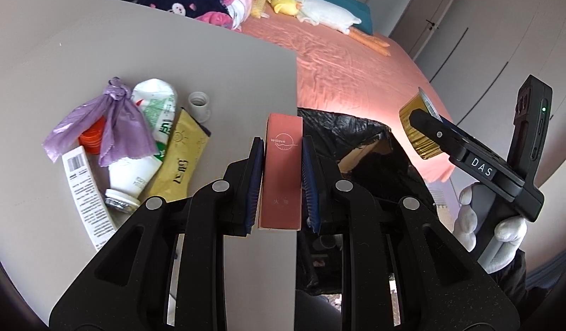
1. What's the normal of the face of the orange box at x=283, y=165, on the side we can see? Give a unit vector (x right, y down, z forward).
[0.17, -0.36, -0.92]
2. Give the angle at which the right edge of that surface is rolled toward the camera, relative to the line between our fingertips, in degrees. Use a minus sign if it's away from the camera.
-9
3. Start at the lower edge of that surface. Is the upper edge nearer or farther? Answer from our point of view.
farther
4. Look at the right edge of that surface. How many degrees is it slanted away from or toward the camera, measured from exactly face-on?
11° away
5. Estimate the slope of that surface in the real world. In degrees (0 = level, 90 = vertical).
13°
